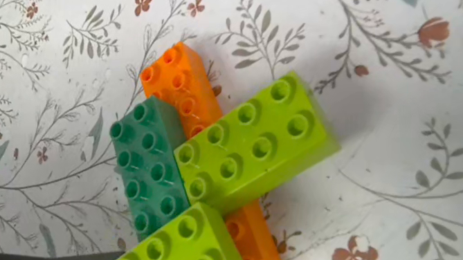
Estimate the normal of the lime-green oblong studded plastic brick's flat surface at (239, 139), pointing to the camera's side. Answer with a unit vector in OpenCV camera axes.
x=-0.39, y=-0.25, z=-0.89
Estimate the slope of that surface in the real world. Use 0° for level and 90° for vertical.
6 deg.
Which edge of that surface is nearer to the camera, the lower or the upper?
The lower edge.
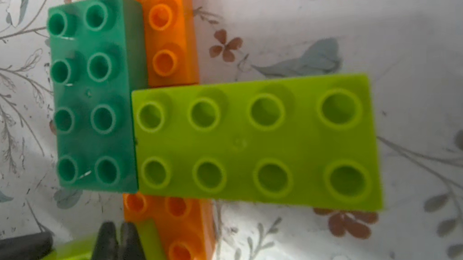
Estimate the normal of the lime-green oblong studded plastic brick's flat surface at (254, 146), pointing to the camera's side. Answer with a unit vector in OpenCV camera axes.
x=-0.11, y=0.19, z=-0.98
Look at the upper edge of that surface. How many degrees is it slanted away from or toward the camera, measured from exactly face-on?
13 deg toward the camera.
